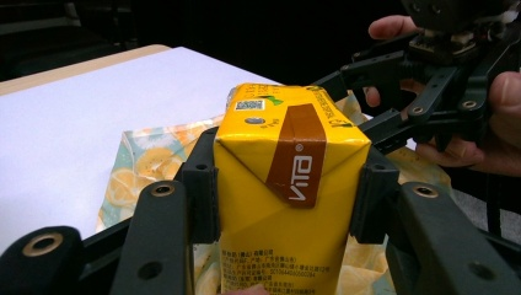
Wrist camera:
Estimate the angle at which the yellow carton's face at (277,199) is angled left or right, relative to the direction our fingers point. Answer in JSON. {"direction": "left", "degrees": 2}
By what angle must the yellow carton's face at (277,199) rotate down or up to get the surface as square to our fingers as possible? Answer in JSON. {"turn": "up", "degrees": 7}
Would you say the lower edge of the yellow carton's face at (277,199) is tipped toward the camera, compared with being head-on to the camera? No
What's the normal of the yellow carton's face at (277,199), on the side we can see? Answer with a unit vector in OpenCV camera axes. [-0.03, 0.43, -0.90]
